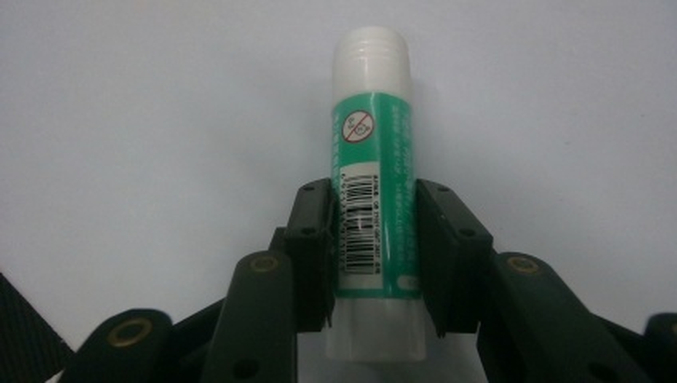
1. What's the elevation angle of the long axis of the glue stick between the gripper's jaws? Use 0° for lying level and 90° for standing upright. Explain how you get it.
Ends: upper (370, 27); lower (380, 361)
Axis, lower to upper (right, down, forward): x=0.01, y=-0.95, z=0.31
Up: x=0.01, y=-0.34, z=-0.94
Result: 1 deg.
